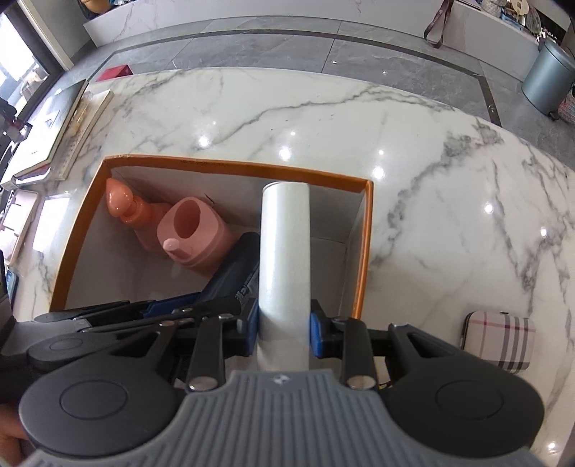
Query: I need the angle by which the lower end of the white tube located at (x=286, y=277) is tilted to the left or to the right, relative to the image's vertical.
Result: left by 3 degrees
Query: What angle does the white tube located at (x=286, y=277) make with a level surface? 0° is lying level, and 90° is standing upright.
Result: 6 degrees
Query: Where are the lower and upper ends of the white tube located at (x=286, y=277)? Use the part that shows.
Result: (x=281, y=372) and (x=290, y=181)
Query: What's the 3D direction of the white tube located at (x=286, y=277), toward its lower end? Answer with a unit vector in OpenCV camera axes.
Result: (-0.05, 0.97, -0.24)
